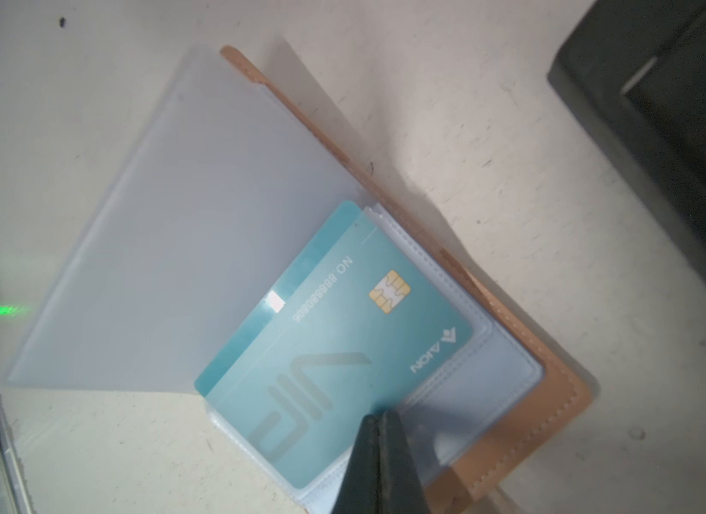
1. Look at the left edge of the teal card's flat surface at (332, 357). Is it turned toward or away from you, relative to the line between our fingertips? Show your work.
Normal (right, down, forward): [-0.23, 0.08, -0.97]
Line between the fingertips: [1.00, 0.01, -0.02]
Result: away
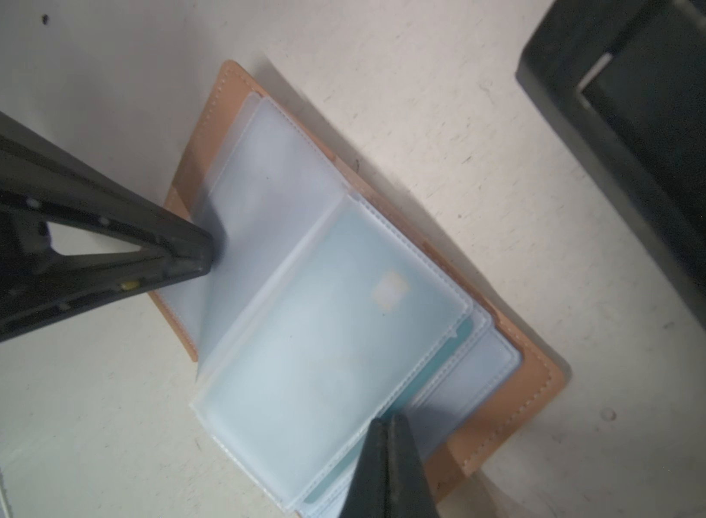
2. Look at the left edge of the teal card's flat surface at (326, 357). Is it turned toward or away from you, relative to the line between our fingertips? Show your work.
Normal (right, down, forward): [-0.31, -0.01, -0.95]
Line between the fingertips: [1.00, 0.01, -0.05]
Result: away
